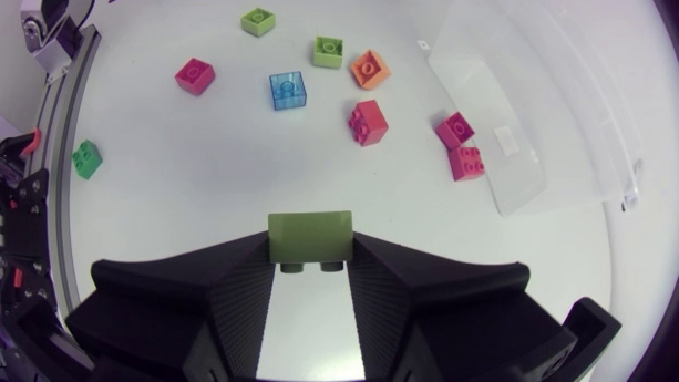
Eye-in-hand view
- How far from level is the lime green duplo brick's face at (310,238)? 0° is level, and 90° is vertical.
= 20 deg
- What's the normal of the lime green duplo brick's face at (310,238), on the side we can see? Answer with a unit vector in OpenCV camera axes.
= x=0.07, y=0.07, z=-0.99
